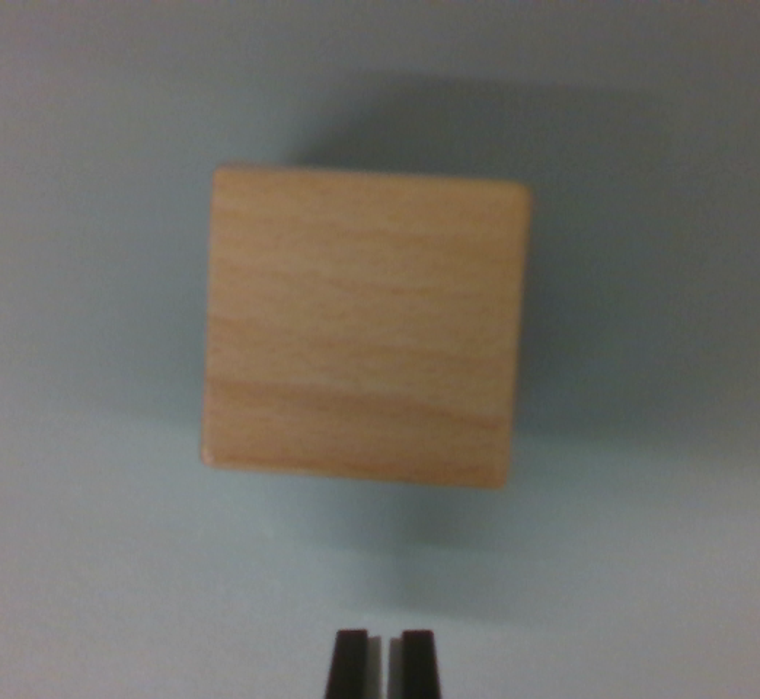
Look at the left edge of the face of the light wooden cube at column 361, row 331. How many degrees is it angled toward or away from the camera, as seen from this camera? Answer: 4° away from the camera
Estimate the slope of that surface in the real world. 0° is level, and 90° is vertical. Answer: 1°
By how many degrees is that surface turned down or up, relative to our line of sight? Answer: 4° down
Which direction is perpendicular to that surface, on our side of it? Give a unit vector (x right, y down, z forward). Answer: [-0.05, 0.10, -0.99]
